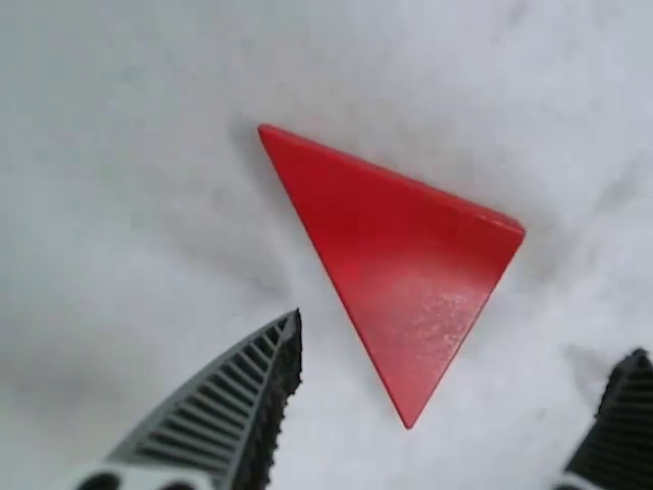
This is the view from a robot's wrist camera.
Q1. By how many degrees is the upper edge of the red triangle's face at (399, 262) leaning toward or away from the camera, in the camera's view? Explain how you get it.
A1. Normal (right, down, forward): [-0.01, 0.34, -0.94]
Result: Toward by 22°.

